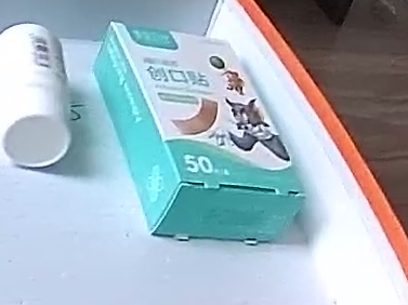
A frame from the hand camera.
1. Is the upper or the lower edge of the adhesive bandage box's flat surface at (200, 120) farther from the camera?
Upper
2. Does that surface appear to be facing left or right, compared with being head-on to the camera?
Right
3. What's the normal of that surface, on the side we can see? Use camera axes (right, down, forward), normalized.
(0.43, -0.70, -0.57)
